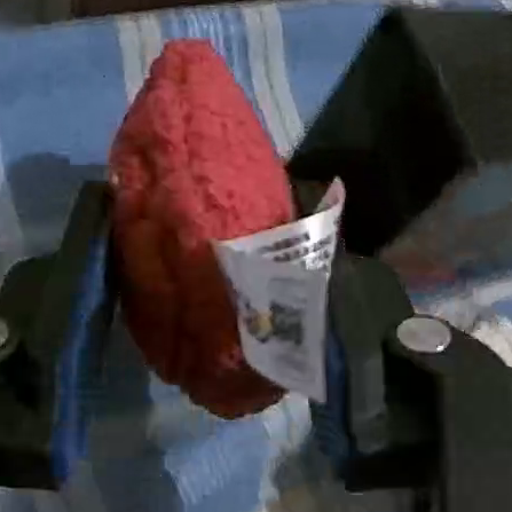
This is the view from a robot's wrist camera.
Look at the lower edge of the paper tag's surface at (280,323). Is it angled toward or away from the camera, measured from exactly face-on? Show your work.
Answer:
Normal (right, down, forward): [-0.62, 0.32, -0.72]
Result: away
